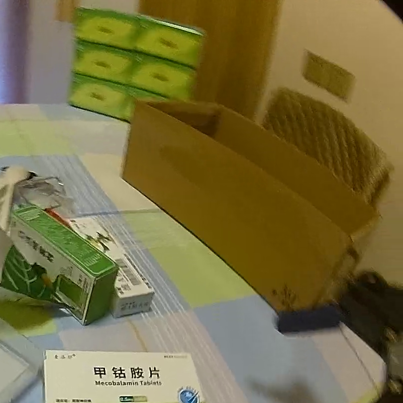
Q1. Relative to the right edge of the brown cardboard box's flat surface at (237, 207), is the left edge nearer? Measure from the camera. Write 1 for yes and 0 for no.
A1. 0

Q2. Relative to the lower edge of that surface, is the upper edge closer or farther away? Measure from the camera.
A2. closer

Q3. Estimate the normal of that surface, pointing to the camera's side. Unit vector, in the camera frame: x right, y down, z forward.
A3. [-0.61, 0.18, -0.77]

